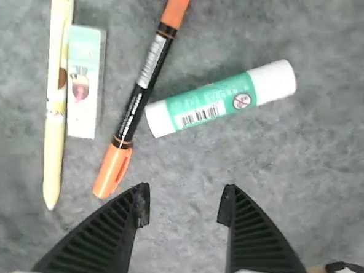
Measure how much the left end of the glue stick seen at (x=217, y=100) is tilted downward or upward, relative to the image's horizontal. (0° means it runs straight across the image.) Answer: 18 deg downward.
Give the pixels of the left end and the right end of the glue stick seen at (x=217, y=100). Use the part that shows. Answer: (x=147, y=123) and (x=295, y=75)
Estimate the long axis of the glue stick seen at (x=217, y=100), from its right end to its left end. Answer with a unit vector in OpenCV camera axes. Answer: x=-0.95, y=0.30, z=0.08
